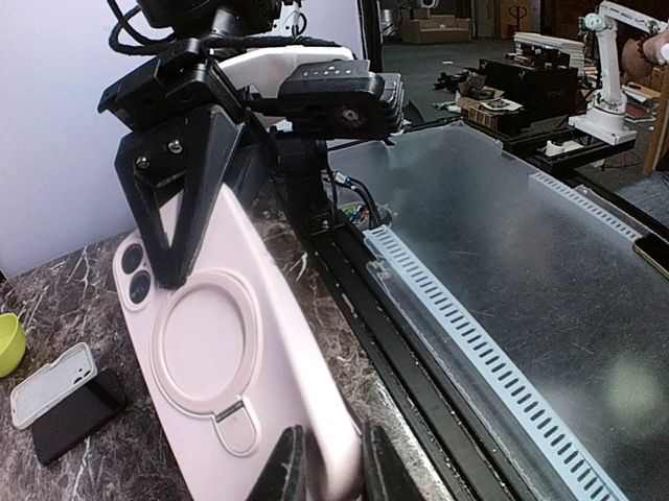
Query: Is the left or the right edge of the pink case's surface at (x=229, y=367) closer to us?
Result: the right edge
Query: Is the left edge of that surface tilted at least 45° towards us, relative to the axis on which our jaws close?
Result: no
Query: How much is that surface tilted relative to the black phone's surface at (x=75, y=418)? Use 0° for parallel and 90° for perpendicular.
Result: 32°
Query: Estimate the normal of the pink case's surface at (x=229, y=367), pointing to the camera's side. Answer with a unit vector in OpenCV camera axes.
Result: [-0.37, -0.36, -0.85]
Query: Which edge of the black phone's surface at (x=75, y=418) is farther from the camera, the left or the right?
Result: the left edge
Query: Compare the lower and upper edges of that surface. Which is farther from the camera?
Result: the upper edge
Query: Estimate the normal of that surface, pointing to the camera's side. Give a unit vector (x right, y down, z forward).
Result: [-0.12, -0.78, -0.61]
